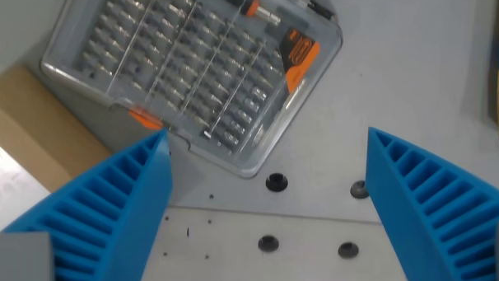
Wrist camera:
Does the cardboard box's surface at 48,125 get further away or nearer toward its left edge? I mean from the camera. nearer
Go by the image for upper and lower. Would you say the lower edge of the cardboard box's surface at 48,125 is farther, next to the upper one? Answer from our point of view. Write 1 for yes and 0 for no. 0
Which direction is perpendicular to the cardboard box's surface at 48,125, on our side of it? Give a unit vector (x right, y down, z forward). x=0.78, y=-0.55, z=-0.30
